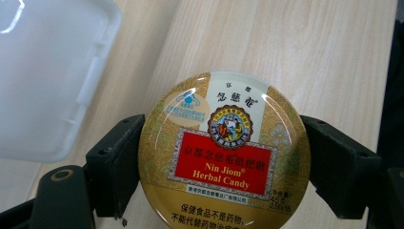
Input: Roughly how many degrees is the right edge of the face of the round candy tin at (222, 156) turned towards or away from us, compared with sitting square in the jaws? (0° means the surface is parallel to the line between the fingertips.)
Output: 1° towards.
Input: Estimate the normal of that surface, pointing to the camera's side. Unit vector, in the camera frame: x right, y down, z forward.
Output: x=-0.02, y=-0.09, z=-1.00
